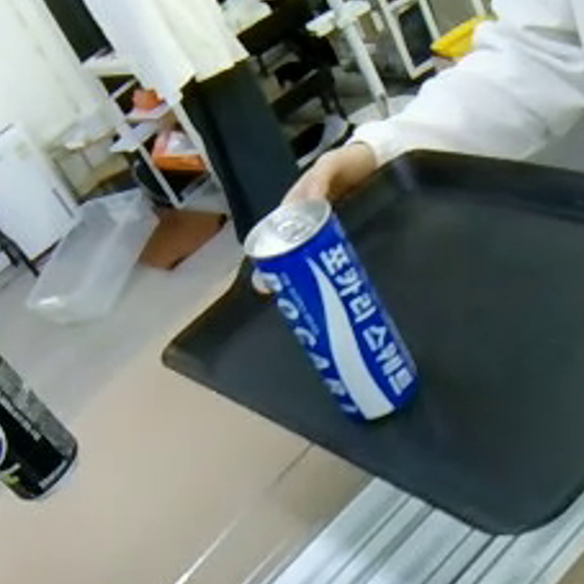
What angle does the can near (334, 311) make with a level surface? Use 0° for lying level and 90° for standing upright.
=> 85°.
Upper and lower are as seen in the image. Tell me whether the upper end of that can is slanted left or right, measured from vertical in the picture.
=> Left.
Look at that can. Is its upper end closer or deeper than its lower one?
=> Closer.
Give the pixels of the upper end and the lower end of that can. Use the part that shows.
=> (277, 207) and (390, 414)
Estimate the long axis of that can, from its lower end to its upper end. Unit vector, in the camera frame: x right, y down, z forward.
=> x=-0.46, y=-0.79, z=-0.40
